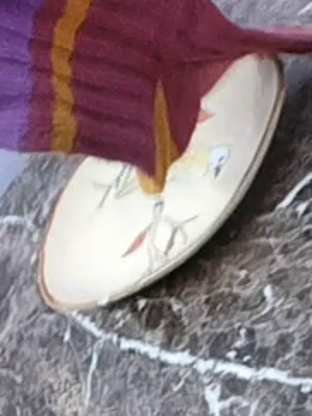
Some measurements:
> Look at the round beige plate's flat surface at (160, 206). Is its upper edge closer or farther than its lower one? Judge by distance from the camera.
Farther.
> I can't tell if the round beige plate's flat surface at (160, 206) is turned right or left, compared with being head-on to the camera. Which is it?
Left.
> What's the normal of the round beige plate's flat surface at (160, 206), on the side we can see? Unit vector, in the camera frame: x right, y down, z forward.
x=-0.65, y=-0.58, z=-0.48
